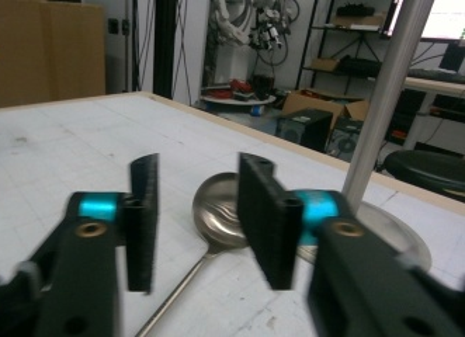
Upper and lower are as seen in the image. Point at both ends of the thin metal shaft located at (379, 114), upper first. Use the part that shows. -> (418, 0) and (348, 209)
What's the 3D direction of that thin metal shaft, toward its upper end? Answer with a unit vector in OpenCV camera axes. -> (0.13, -0.91, -0.39)
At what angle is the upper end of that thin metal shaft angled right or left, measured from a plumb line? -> 1 deg left.
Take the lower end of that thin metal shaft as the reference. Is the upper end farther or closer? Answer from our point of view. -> Closer.
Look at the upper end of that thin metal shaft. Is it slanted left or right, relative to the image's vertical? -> Right.
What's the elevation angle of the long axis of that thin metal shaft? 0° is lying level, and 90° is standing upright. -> 88 deg.
